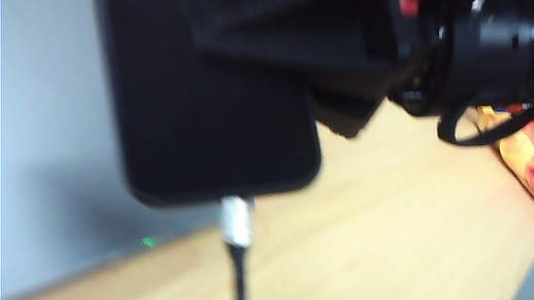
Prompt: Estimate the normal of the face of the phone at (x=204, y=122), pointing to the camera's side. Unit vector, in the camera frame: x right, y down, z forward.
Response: [0.20, -0.20, -0.96]

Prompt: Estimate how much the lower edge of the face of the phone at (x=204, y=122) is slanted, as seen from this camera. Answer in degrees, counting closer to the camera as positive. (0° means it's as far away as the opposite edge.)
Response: 14

